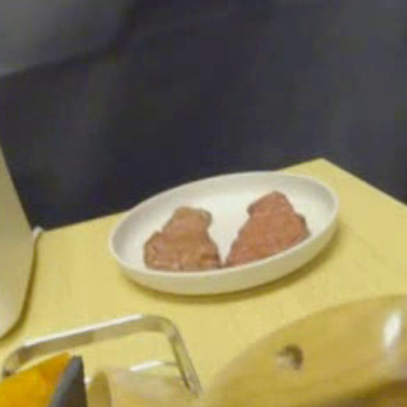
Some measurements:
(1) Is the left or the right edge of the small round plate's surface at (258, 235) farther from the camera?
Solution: The left edge.
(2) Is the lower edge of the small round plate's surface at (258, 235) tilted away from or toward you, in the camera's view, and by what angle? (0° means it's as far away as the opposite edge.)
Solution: 59° toward me.
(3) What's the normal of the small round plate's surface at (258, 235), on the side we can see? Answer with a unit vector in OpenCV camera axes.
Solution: (-0.26, -0.87, -0.43)
